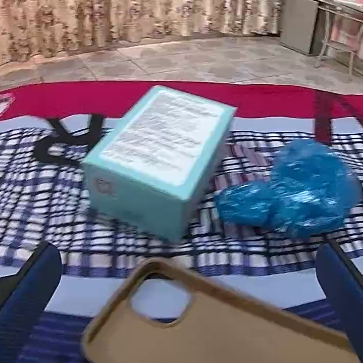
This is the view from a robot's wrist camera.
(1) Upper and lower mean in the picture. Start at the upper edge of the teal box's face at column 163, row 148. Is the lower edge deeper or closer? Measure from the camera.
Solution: closer
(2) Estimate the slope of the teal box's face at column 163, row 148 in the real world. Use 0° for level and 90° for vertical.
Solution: 4°
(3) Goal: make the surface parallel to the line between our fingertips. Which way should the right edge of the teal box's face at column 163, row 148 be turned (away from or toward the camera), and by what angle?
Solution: turn it toward the camera by 5°
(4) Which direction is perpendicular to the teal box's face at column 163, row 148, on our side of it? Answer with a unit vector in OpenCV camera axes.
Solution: [0.09, -0.68, -0.73]
